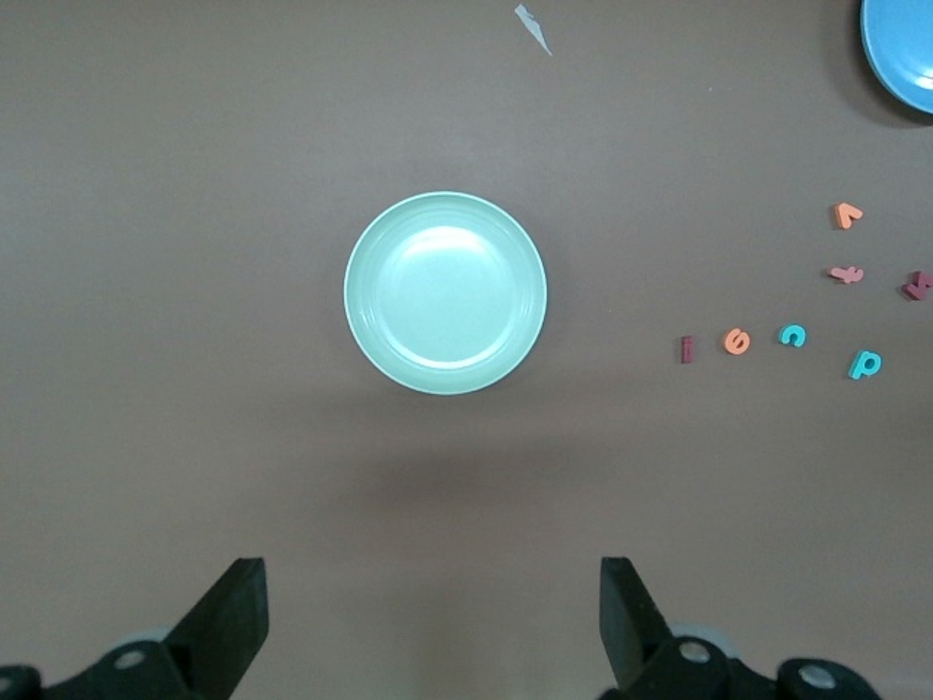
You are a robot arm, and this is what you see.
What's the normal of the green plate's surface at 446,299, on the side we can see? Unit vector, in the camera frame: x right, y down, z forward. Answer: (0.01, 0.14, -0.99)
